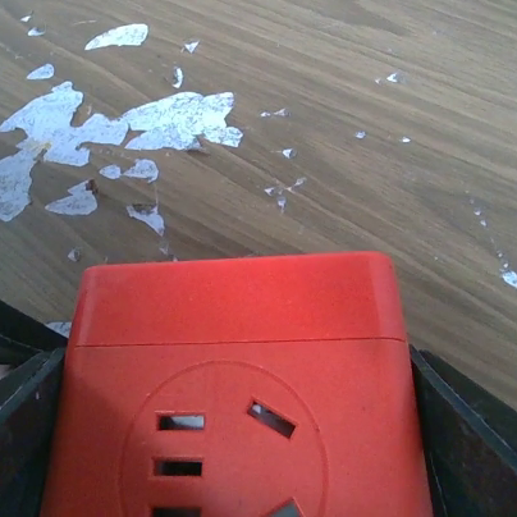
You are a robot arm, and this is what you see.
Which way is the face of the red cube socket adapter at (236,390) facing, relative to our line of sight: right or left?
left
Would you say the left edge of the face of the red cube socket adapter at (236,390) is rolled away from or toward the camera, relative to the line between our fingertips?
away
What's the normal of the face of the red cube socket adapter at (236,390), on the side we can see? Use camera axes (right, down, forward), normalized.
x=-0.10, y=-0.36, z=-0.93
